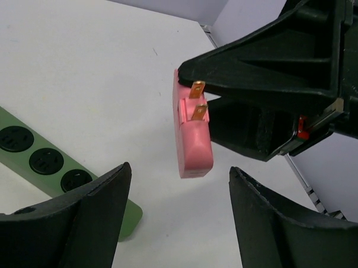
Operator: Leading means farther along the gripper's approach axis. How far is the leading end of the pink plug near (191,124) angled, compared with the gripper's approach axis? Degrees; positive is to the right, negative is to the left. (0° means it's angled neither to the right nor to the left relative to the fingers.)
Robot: -7
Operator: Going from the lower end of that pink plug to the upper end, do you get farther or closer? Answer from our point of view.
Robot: Farther.
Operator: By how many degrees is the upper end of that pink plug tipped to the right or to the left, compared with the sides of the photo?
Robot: 5 deg to the left.
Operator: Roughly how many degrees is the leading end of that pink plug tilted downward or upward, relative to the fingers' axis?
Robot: 32 deg upward.
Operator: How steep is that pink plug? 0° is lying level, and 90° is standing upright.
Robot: 20 deg.
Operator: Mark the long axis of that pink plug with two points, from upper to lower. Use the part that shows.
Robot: (186,69) and (197,177)
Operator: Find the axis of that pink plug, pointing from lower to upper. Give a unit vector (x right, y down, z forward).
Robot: x=-0.09, y=-0.98, z=0.18
